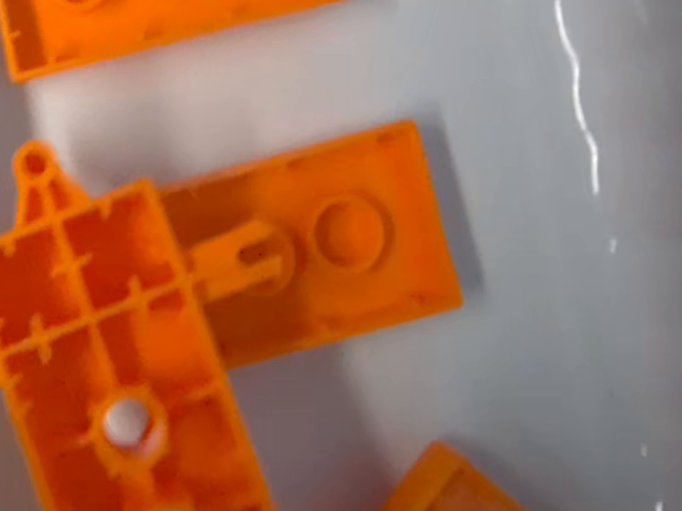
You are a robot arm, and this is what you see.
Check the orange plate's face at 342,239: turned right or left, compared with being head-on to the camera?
Right.
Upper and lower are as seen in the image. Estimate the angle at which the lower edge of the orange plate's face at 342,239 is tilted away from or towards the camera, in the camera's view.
3 deg away.
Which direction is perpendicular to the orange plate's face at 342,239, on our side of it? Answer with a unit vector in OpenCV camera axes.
x=0.35, y=0.06, z=-0.93
